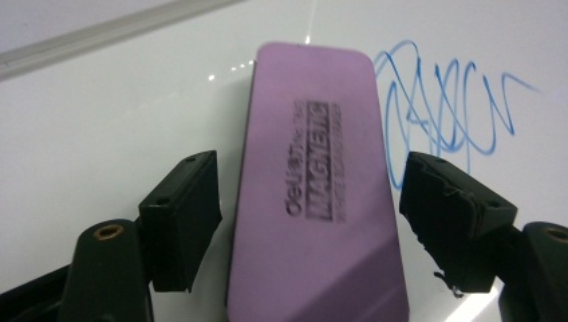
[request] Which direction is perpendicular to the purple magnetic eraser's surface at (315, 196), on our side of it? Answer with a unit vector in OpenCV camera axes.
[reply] x=0.09, y=-0.45, z=-0.89
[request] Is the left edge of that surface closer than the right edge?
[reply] Yes.
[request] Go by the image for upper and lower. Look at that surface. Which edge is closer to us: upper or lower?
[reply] The lower edge.
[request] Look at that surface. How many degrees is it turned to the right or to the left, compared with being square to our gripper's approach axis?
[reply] 7 degrees to the right.
